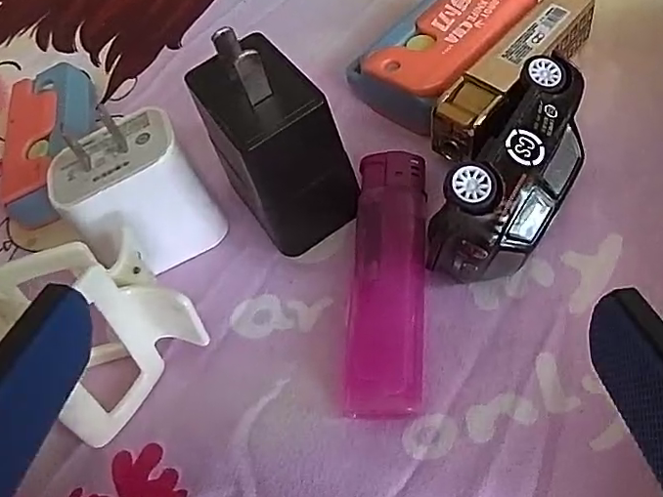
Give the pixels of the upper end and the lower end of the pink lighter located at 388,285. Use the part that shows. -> 396,151 and 377,418
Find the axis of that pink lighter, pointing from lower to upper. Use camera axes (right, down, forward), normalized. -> [0.11, -0.89, 0.45]
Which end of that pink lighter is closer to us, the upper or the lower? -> Lower.
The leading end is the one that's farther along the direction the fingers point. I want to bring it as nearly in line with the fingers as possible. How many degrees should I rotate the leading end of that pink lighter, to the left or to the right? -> Turn it left by 8 degrees.
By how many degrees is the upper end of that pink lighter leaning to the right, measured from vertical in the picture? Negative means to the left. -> 4
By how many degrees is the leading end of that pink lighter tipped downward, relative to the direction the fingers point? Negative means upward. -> -35
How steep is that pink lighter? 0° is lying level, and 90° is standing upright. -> 2 degrees.
